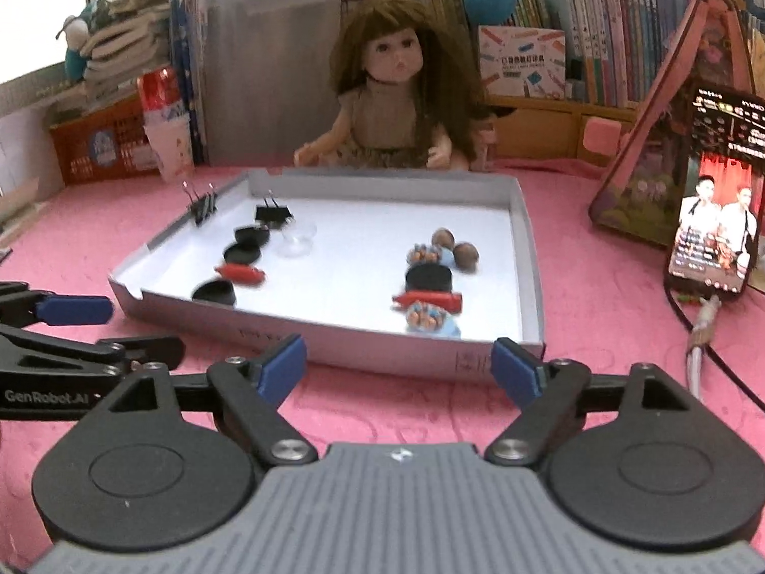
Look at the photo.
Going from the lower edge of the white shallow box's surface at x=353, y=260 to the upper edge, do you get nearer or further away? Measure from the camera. Further away.
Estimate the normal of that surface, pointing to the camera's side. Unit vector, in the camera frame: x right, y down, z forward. x=-0.05, y=-0.78, z=-0.62
